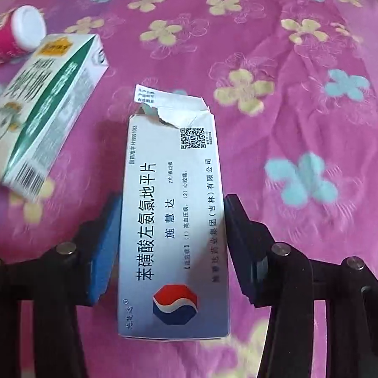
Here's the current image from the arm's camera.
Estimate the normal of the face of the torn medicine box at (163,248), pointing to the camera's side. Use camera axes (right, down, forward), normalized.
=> [-0.01, -0.37, -0.93]
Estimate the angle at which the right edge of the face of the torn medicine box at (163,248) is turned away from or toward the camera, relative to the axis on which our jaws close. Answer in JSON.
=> {"direction": "toward", "degrees": 4}
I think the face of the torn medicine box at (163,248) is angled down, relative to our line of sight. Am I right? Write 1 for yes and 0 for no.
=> 0
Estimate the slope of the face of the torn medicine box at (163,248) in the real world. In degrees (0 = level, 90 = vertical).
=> 4 degrees
